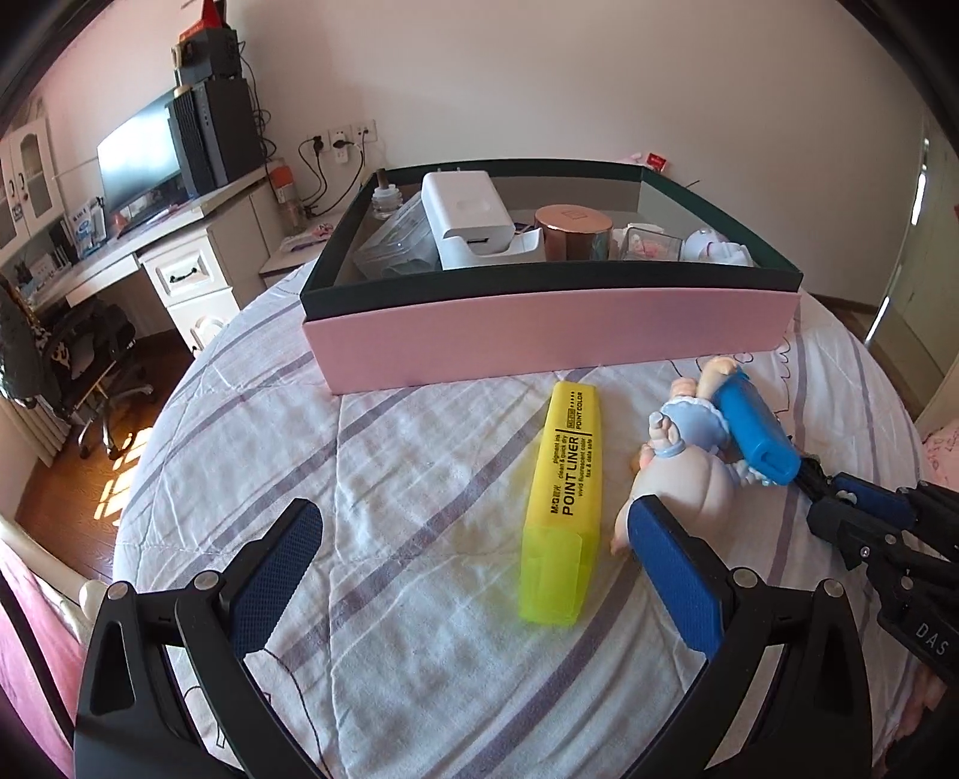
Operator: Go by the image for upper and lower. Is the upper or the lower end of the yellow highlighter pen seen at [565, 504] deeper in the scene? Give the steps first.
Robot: Ends: upper [575, 382]; lower [547, 624]
Axis, lower to upper (right, down, forward): (0.22, -0.67, 0.71)
Result: The upper end.
